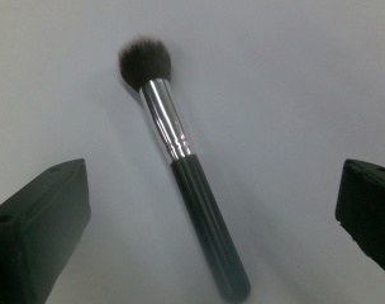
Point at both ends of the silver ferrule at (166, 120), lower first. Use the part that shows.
(181, 158) and (149, 81)
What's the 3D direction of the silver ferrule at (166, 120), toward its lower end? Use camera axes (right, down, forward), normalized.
x=0.38, y=0.89, z=-0.23
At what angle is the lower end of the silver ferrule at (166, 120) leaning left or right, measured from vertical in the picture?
Right by 23°.
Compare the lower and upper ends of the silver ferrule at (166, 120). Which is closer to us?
Lower.
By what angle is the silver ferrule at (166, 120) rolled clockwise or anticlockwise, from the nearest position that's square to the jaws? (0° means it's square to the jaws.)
Anticlockwise by 26°.
